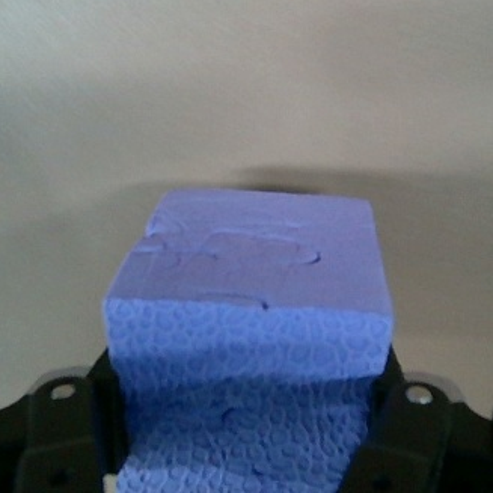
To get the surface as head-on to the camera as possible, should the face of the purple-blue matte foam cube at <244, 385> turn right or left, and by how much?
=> Turn it right by 7°.
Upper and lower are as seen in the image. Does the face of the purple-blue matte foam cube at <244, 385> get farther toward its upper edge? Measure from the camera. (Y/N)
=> N
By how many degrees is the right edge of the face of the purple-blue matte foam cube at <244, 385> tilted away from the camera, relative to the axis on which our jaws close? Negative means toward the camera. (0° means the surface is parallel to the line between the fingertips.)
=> -2
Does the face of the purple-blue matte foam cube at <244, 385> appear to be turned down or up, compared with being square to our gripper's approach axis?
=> Down.
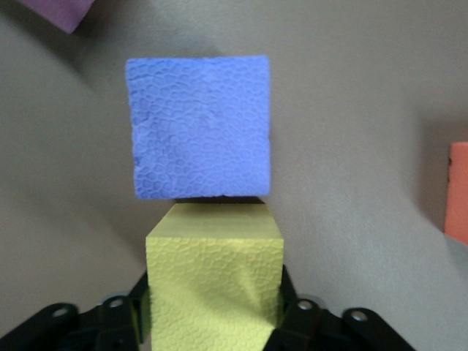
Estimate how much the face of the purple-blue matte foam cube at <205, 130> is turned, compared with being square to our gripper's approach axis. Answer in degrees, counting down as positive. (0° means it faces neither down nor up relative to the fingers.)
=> 4
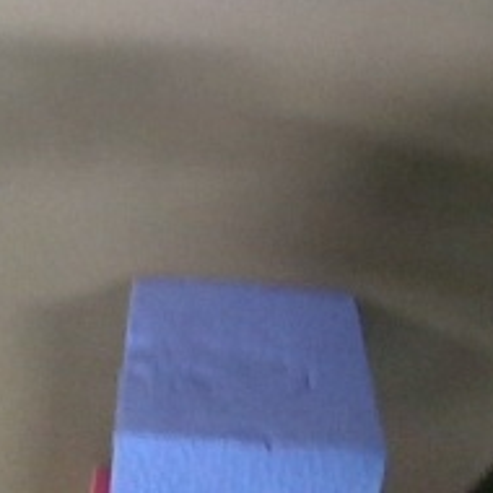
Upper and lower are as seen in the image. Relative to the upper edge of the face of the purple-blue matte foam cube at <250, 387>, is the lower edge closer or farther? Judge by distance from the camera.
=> Closer.
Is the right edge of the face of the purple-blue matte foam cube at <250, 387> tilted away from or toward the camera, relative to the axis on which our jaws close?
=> Away.
